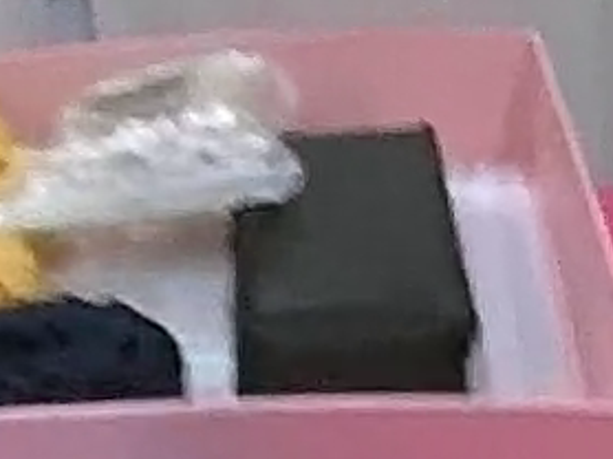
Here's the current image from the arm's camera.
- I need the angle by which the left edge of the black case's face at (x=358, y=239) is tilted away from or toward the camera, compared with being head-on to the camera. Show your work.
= Normal (right, down, forward): [-0.06, -0.92, -0.40]
Result: away by 5°
